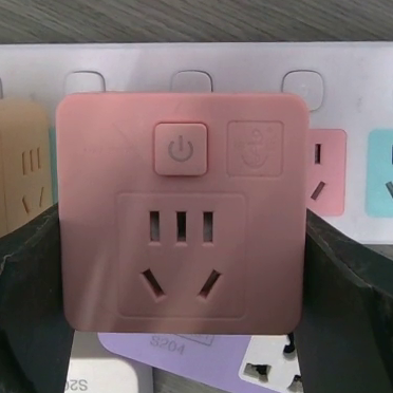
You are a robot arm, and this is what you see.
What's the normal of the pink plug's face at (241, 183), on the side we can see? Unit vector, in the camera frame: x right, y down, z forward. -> x=-0.03, y=0.19, z=-0.98
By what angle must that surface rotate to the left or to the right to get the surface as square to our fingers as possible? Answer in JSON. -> {"turn": "right", "degrees": 2}
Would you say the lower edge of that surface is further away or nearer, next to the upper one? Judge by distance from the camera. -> Further away.
